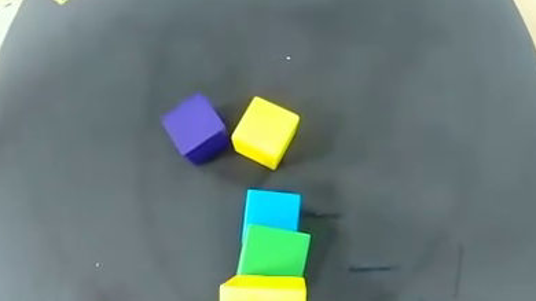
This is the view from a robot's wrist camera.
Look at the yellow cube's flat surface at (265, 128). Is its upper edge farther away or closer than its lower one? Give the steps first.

Normal (right, down, forward): (0.01, -0.29, -0.96)
Result: Farther away

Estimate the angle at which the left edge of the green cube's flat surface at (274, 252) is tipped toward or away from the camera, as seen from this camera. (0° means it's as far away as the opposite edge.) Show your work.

Normal (right, down, forward): (0.00, -0.24, -0.97)
Result: Toward by 1°

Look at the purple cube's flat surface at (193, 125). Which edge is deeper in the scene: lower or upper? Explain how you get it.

Normal (right, down, forward): (-0.02, -0.28, -0.96)
Result: Upper

